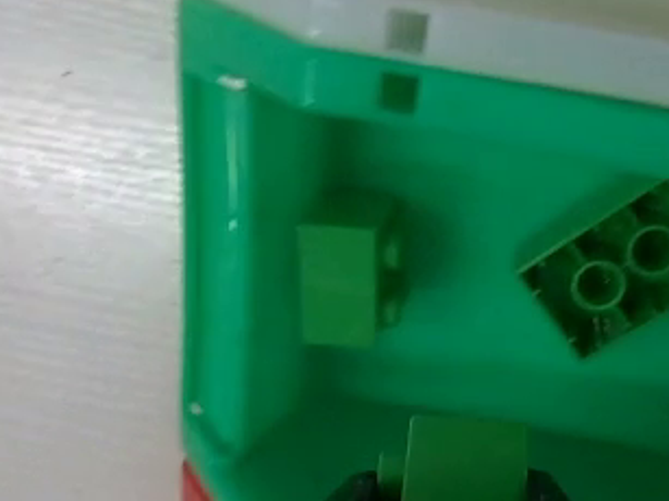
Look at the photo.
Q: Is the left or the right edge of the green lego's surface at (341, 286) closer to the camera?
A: The right edge
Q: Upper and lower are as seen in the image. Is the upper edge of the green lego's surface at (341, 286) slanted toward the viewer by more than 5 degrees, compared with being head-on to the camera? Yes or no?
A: Yes
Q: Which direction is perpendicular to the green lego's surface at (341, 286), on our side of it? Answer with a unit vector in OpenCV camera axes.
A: (-0.21, 0.29, -0.93)
